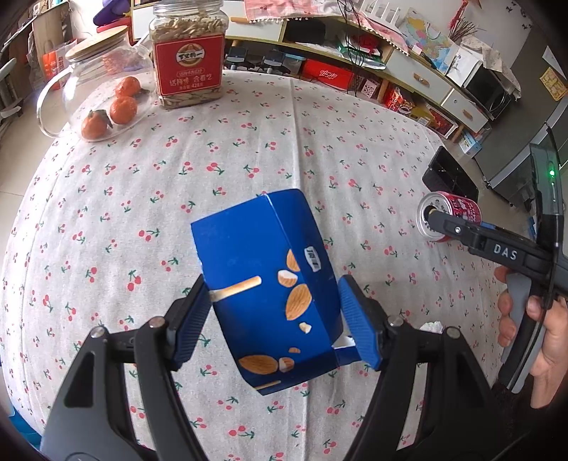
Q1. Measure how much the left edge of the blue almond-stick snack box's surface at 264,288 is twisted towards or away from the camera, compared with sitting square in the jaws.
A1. 5 deg away

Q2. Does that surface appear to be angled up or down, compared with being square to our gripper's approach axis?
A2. Up

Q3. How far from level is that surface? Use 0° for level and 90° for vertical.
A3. 20 deg

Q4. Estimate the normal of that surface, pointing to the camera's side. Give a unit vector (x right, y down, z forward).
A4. [-0.03, -0.21, -0.98]

